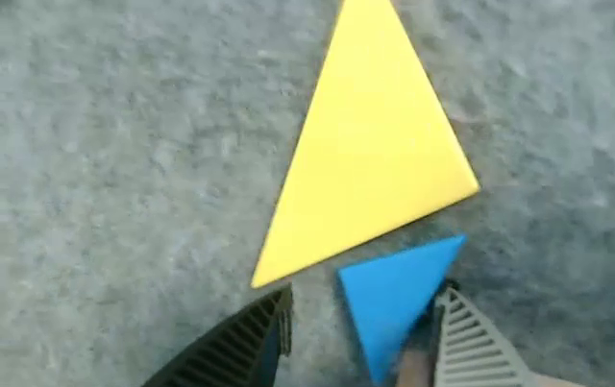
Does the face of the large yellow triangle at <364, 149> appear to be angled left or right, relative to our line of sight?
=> Left.
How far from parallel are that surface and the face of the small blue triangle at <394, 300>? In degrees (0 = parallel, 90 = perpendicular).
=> 1°.
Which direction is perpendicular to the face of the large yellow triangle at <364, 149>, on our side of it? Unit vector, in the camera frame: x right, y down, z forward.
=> [-0.34, -0.01, -0.94]
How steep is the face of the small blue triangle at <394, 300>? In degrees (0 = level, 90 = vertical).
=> 1°.
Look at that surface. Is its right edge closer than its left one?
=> Yep.
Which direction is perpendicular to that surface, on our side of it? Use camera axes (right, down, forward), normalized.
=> [-0.33, 0.00, -0.95]
